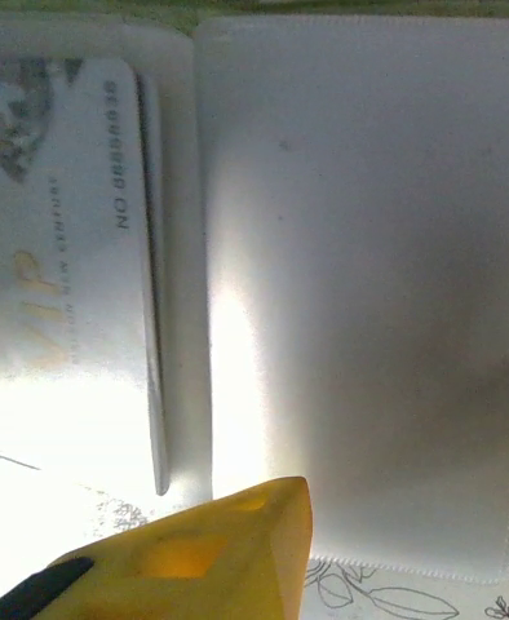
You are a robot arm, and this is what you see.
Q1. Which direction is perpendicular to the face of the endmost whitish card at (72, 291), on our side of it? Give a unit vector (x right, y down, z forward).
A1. (-0.52, 0.28, -0.81)

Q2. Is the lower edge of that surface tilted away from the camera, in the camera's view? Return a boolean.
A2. true

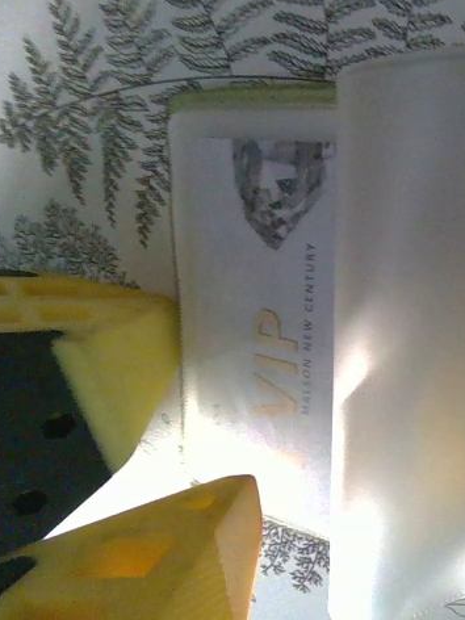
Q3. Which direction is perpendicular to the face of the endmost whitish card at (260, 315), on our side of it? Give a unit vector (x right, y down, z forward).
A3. (-0.66, 0.21, -0.72)

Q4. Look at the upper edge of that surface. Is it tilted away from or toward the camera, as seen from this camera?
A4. toward the camera

